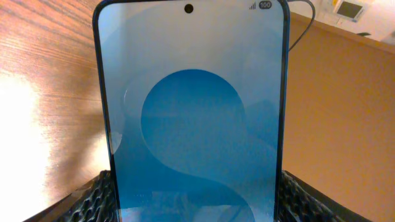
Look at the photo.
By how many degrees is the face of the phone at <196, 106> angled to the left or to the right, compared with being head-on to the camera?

to the left by 2°

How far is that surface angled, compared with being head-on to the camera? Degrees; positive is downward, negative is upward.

10

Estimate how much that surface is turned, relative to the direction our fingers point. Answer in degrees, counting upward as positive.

15

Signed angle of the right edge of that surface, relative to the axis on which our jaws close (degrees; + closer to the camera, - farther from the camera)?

2

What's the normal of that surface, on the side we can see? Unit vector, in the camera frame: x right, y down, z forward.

x=-0.03, y=0.20, z=-0.98

